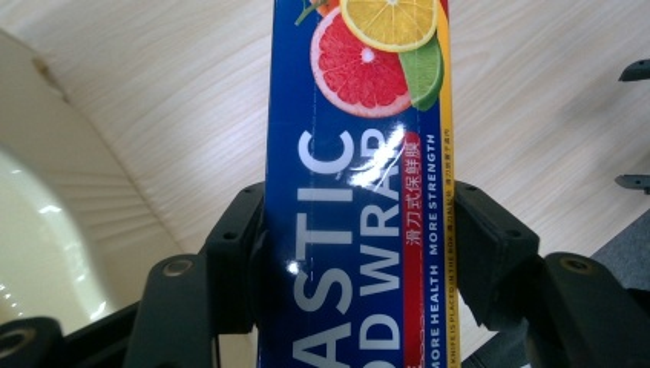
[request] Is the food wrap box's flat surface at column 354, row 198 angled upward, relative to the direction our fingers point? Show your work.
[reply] Normal (right, down, forward): x=0.02, y=-0.15, z=-0.99
Fingers: x=0.00, y=-0.30, z=0.95
Result: yes
